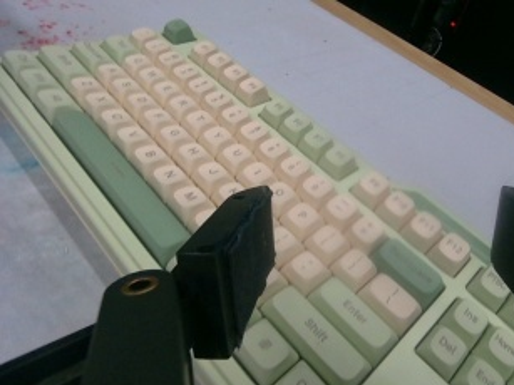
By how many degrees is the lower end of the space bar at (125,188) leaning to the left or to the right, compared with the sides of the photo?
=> right by 40 degrees
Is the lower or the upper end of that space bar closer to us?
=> lower
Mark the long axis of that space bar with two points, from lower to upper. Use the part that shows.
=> (180,255) and (60,110)
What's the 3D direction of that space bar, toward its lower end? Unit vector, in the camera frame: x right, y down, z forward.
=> x=0.60, y=0.60, z=-0.53
